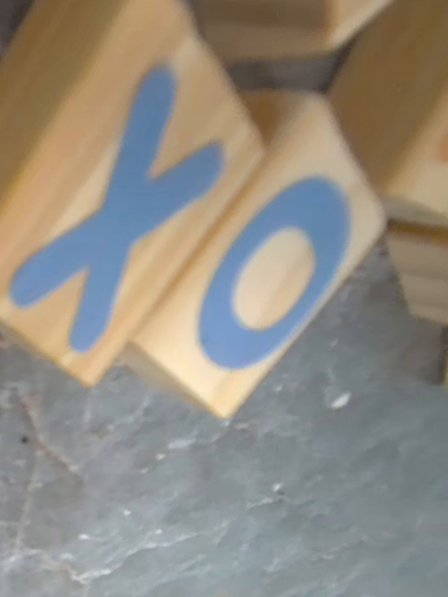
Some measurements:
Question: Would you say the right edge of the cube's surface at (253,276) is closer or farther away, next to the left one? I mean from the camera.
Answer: farther away

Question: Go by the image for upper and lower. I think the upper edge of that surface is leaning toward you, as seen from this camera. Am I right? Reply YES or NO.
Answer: YES

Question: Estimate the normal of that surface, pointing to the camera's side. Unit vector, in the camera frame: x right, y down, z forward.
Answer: [0.79, 0.34, -0.51]

